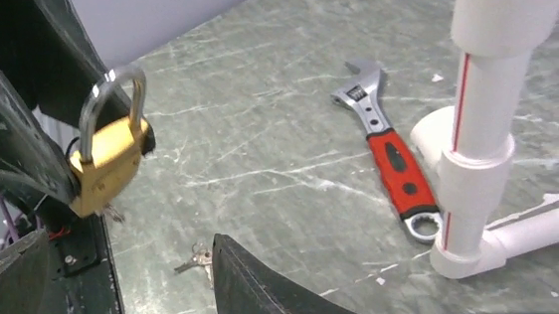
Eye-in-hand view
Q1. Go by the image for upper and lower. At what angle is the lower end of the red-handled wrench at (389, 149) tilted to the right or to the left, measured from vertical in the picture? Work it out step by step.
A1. Ends: lower (436, 242); upper (344, 63)
Result: 27° right

